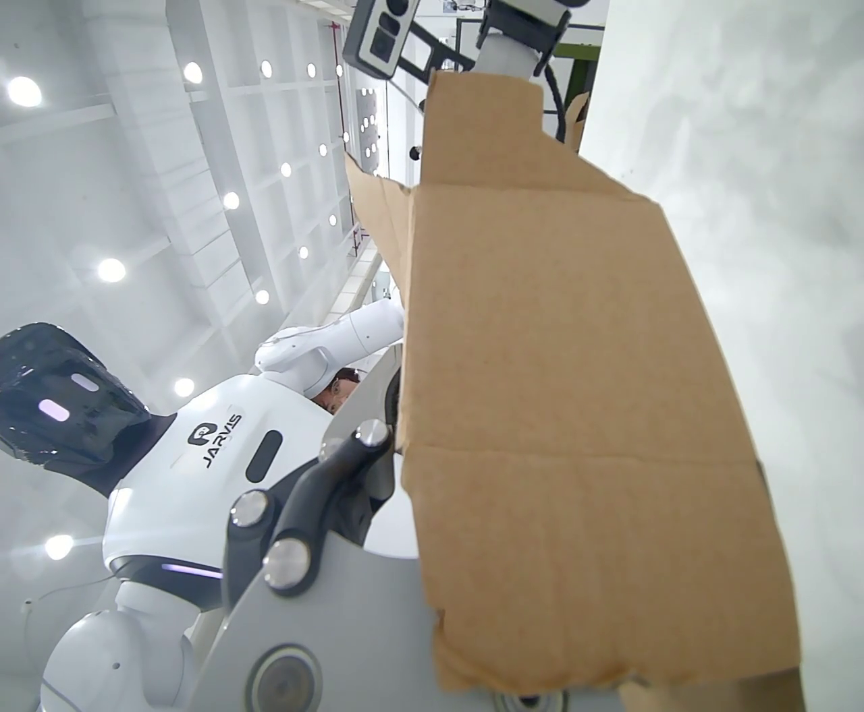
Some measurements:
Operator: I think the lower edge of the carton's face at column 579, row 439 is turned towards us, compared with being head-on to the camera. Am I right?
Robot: Yep
